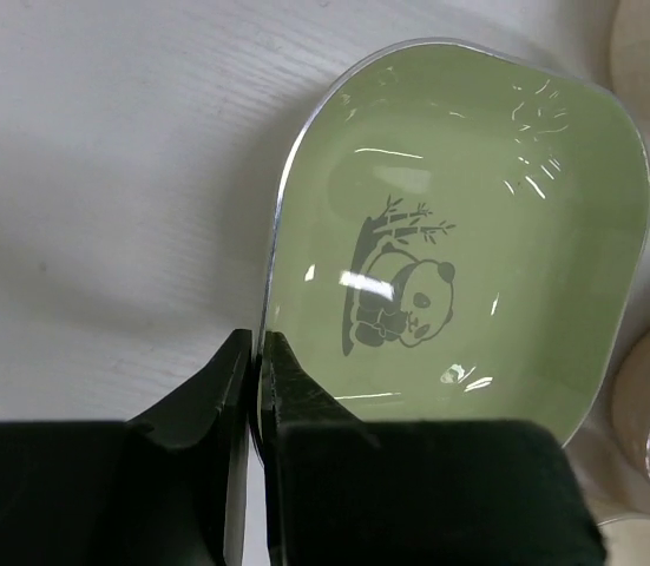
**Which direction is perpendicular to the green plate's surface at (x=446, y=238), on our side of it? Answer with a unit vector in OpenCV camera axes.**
(0.29, 0.24, -0.93)

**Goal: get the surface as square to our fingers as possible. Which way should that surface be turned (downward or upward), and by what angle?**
turn it 36° downward

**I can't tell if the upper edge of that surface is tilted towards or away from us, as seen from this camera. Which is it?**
towards us

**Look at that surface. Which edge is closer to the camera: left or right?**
the left edge

